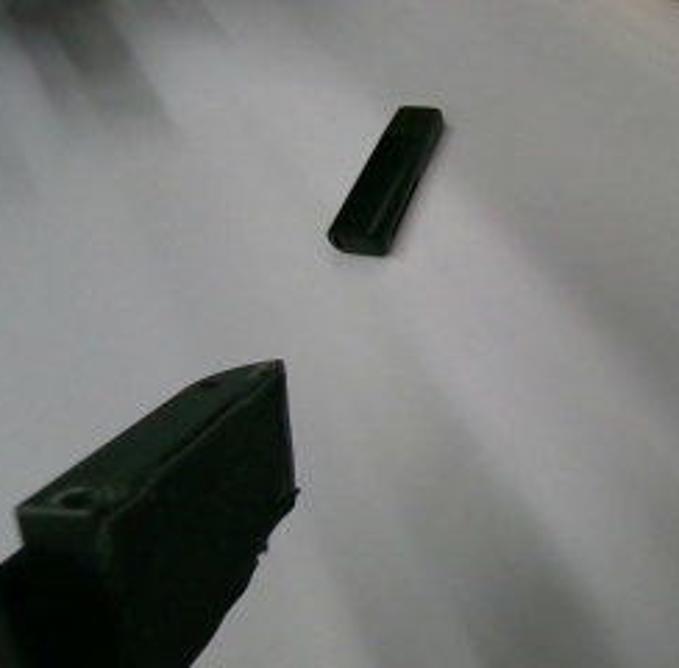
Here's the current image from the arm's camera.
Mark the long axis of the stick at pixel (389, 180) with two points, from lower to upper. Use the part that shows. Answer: (349, 255) and (429, 104)
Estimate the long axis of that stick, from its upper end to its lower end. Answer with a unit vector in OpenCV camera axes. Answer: (-0.38, 0.81, -0.44)
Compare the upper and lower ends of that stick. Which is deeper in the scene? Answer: upper
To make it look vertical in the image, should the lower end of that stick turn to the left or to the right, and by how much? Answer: turn it right by 28°
